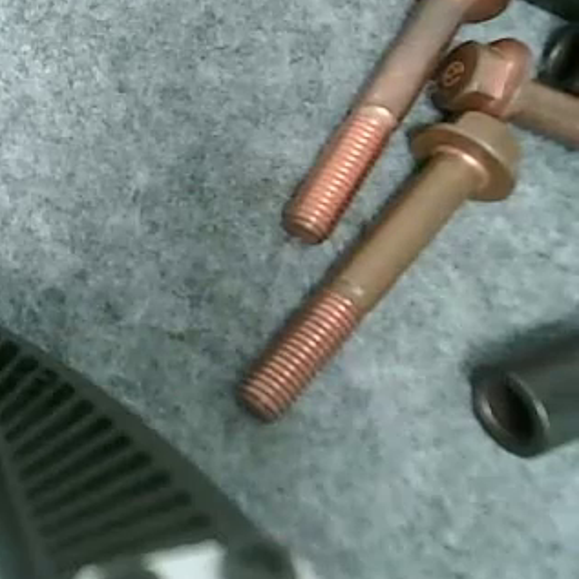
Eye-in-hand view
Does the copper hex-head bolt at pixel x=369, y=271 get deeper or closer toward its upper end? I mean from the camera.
Deeper

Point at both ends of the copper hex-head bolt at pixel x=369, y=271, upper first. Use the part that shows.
x=498, y=119 and x=250, y=411

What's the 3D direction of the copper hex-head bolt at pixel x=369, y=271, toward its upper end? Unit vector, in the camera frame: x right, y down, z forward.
[0.60, -0.72, 0.34]

